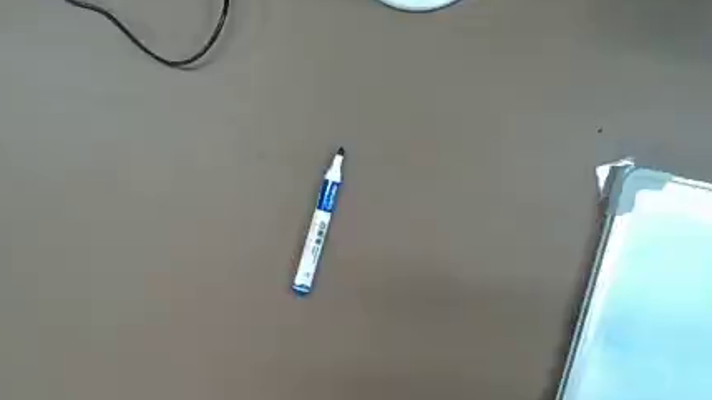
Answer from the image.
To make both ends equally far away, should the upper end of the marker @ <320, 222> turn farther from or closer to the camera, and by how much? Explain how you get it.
Ends: upper <341, 148>; lower <299, 294>
Axis, lower to upper (right, down, forward): [0.28, -0.96, 0.06]
Result: turn it 1 degree closer to the camera

